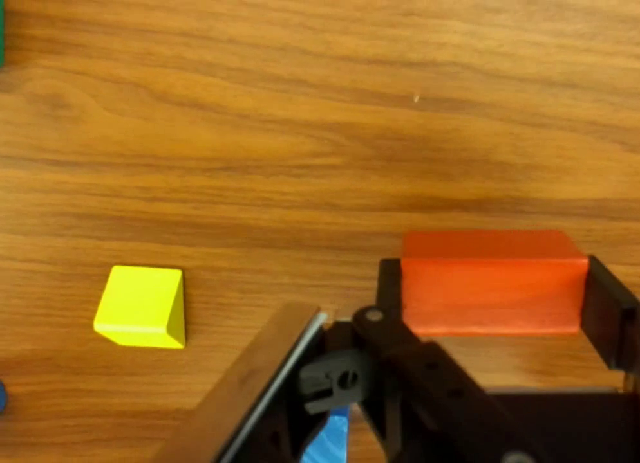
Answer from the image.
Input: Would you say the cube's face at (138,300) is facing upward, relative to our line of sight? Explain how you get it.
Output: Normal (right, down, forward): (-0.05, -0.48, -0.88)
Result: yes
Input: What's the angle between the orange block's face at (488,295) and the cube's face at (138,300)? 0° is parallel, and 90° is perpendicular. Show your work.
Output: Normal (right, down, forward): (-0.20, 0.27, -0.94)
Other normal: (-0.05, -0.48, -0.88)
Result: 45 deg
